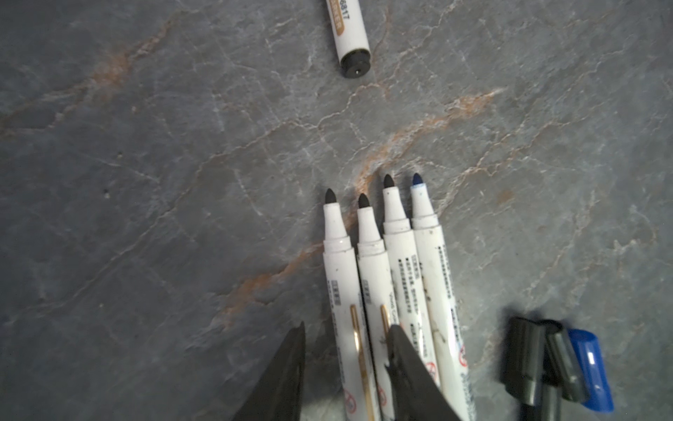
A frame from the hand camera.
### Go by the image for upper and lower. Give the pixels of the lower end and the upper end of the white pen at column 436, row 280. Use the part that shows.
column 463, row 420 and column 416, row 173

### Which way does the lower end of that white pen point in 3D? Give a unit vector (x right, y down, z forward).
[0.18, 0.98, -0.05]

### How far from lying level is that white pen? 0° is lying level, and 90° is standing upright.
3°.

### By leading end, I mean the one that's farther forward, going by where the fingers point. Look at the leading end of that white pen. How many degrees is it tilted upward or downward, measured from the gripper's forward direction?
60° up.

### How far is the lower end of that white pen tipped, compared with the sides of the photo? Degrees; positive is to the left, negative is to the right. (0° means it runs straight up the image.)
-11

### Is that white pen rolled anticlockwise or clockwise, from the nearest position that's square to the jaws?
Anticlockwise.

